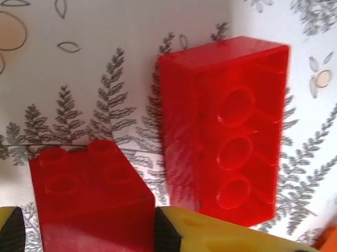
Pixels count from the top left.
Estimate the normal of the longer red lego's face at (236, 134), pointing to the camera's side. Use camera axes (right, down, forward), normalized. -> x=0.45, y=0.41, z=-0.79
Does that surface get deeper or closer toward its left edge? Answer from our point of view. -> Closer
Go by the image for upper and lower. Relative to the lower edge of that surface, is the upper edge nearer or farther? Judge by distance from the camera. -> Nearer
